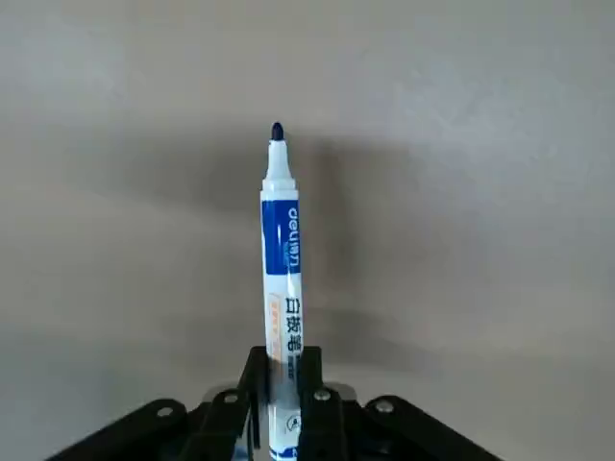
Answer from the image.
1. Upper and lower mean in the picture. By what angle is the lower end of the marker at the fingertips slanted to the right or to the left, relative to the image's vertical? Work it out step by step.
Ends: lower (x=286, y=460); upper (x=277, y=122)
Result: 2° right
